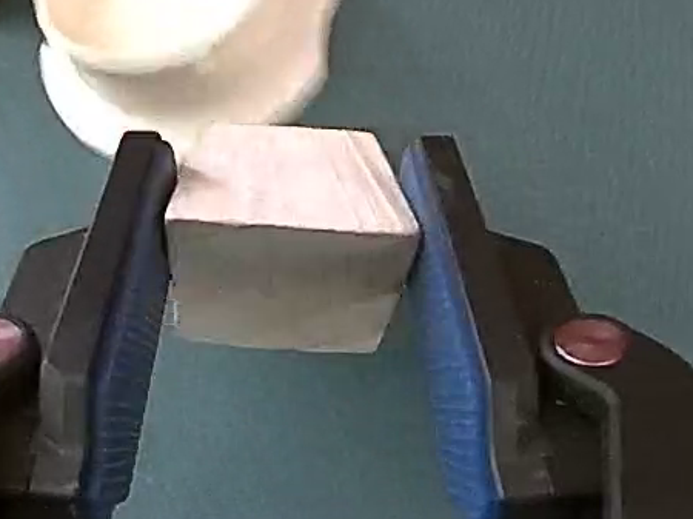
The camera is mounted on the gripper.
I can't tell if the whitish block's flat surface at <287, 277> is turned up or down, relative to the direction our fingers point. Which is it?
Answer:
Down.
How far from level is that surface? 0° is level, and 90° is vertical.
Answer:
69 deg.
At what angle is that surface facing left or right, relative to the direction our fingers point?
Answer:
6 deg left.
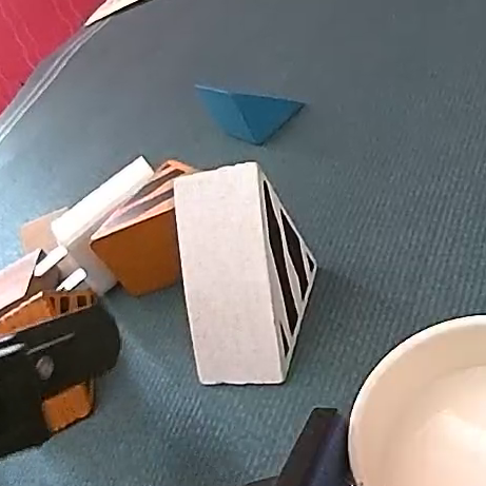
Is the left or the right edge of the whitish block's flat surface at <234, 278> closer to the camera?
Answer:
The right edge.
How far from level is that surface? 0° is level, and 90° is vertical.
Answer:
43 deg.
